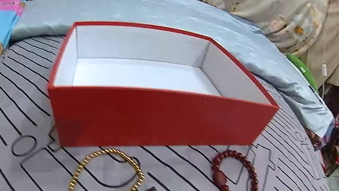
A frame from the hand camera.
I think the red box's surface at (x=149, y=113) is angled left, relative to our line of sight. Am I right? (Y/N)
N
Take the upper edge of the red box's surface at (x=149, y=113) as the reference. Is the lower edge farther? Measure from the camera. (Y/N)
Y
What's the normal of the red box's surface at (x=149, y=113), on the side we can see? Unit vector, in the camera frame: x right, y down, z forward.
x=0.26, y=0.64, z=-0.72
